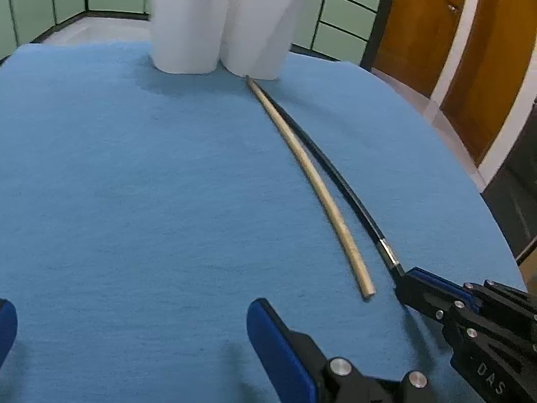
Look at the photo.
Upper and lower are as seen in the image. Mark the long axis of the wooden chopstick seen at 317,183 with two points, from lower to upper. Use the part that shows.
370,298 and 246,77
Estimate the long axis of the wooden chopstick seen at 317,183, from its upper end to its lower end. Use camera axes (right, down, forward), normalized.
(0.34, 0.76, -0.55)
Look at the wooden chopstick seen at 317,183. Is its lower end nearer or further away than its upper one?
Nearer.
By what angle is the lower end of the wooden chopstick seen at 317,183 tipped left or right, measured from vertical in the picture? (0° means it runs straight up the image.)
Right by 29 degrees.
